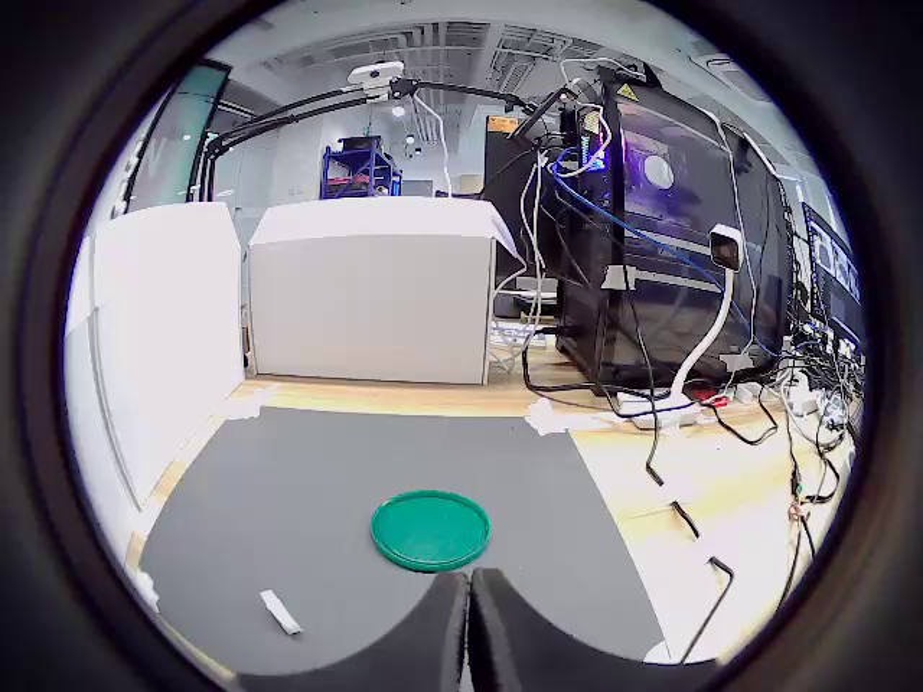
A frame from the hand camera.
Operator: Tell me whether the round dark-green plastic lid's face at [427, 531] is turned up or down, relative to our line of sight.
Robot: up
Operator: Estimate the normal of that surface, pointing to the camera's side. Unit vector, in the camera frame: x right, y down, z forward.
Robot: [0.03, -0.95, -0.30]
